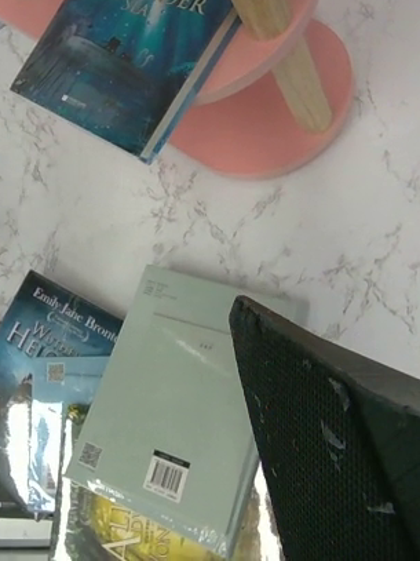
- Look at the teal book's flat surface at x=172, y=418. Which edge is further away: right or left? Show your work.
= Normal (right, down, forward): (-0.17, -0.38, -0.91)
Result: the left edge
